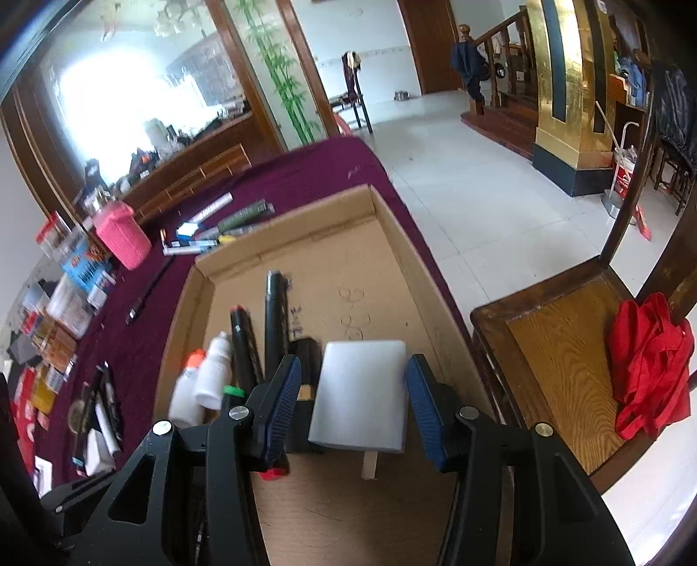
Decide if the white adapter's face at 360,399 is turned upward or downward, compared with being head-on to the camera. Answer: upward
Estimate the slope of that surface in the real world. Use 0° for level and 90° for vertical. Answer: 5 degrees
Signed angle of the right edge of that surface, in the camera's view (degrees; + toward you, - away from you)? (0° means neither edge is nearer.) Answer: 13
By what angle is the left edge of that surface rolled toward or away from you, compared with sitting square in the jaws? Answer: 15 degrees away from me
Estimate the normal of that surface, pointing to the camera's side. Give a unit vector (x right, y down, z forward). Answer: x=-0.26, y=-0.60, z=-0.75
